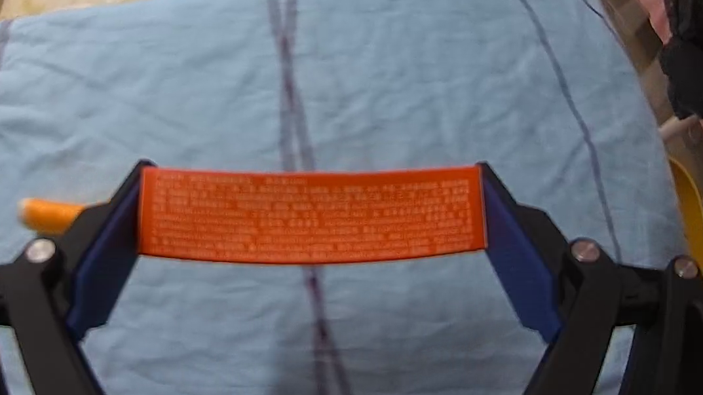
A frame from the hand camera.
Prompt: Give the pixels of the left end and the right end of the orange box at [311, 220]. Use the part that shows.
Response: [139, 215] and [483, 205]

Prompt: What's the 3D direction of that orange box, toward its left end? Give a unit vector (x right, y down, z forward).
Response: [-0.99, 0.04, -0.13]

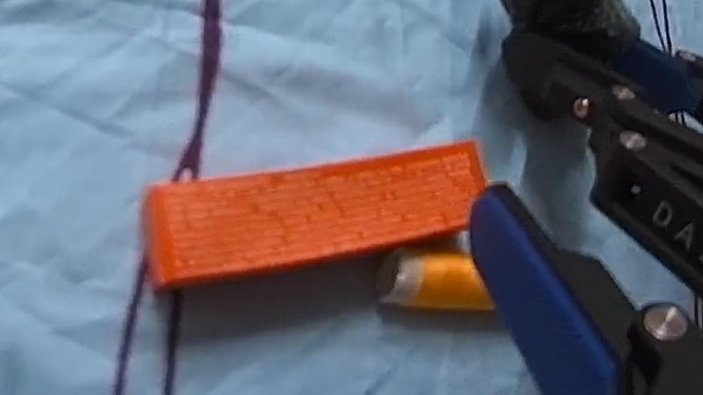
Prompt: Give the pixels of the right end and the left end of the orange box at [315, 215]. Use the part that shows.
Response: [486, 179] and [141, 240]

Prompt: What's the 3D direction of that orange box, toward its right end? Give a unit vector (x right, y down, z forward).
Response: [0.89, -0.16, 0.42]

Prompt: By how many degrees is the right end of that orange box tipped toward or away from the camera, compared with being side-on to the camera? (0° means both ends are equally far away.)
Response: away by 23 degrees

